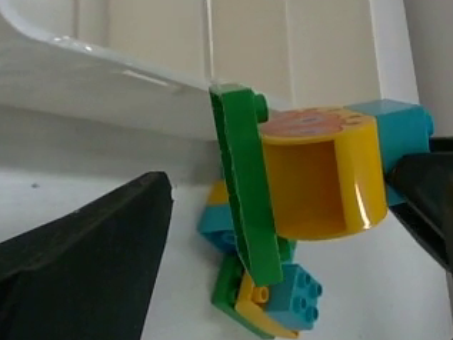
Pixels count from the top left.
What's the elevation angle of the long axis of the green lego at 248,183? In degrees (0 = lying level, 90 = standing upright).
4 degrees

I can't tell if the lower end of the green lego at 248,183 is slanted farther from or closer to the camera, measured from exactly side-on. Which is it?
Farther

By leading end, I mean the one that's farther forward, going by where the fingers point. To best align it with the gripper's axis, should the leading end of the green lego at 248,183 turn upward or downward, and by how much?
Turn it down by 43 degrees

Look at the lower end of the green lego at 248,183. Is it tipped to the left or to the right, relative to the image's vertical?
Right

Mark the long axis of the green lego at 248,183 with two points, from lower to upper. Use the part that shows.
265,285 and 231,83

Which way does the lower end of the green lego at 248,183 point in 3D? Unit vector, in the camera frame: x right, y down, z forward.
[0.17, 0.98, 0.12]

